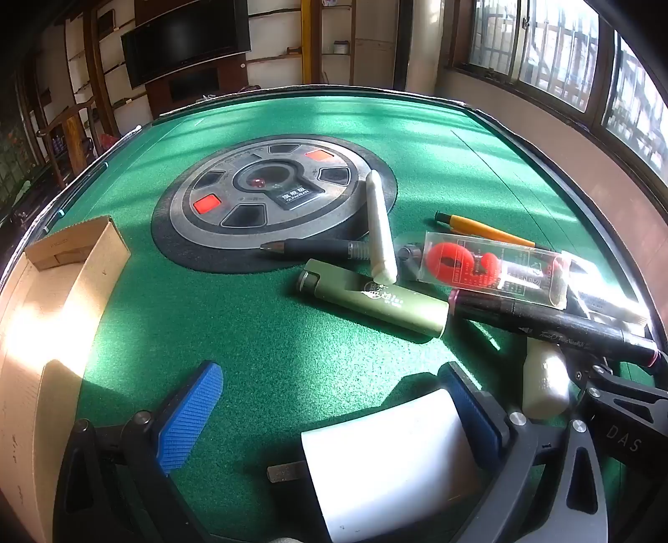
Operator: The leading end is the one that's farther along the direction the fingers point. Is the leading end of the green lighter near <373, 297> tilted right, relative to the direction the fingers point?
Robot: no
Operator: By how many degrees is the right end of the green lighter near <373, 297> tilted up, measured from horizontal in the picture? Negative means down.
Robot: -19
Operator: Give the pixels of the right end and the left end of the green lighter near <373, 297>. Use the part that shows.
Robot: <446, 323> and <300, 272>
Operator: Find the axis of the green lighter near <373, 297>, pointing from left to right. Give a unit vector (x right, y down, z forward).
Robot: (0.92, 0.31, -0.23)
